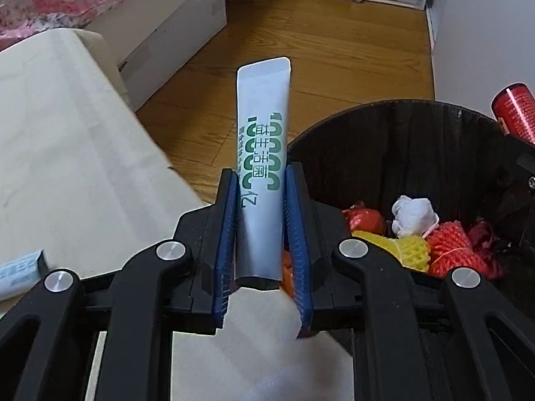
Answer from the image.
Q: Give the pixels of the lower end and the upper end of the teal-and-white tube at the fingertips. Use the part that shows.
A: x=257, y=289 and x=265, y=56
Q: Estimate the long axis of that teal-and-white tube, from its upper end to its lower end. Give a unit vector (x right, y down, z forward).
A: (-0.02, 0.92, -0.40)
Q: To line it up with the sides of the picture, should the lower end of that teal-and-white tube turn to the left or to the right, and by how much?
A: turn it right by 2°
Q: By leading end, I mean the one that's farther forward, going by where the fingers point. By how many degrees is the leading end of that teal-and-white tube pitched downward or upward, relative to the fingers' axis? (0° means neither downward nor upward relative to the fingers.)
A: up by 34°
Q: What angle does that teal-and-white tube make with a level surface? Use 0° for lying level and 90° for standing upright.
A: 10°
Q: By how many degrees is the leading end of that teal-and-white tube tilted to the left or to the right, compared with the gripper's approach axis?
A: right by 3°
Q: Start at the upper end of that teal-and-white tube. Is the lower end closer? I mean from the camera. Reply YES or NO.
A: YES
